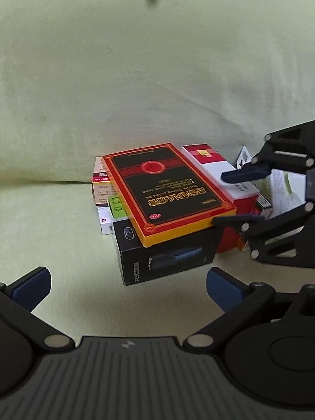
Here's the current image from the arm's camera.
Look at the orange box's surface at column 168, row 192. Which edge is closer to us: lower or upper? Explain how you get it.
Normal (right, down, forward): (0.01, -0.74, -0.67)
Result: lower
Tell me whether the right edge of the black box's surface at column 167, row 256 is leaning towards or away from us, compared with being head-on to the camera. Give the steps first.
Normal (right, down, forward): (0.33, 0.65, -0.68)
Result: away
